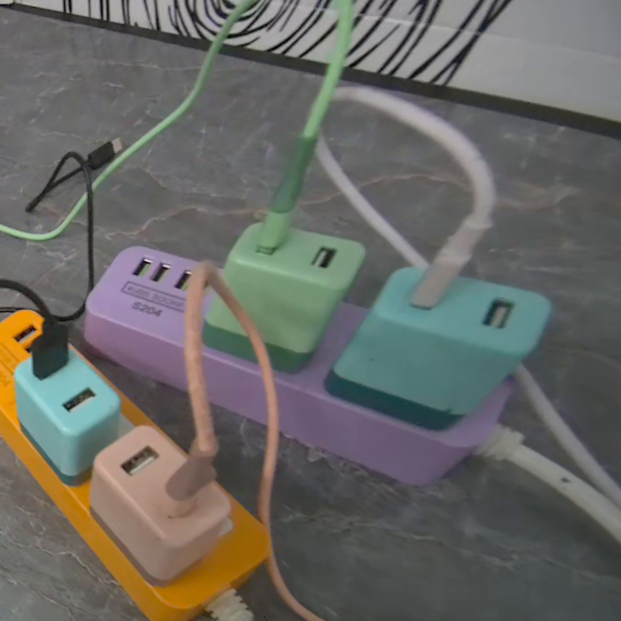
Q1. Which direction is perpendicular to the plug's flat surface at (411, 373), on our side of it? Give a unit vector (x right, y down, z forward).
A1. x=-0.28, y=0.63, z=-0.72

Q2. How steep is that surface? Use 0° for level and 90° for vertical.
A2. 88°

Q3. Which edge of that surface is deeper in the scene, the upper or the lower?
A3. lower

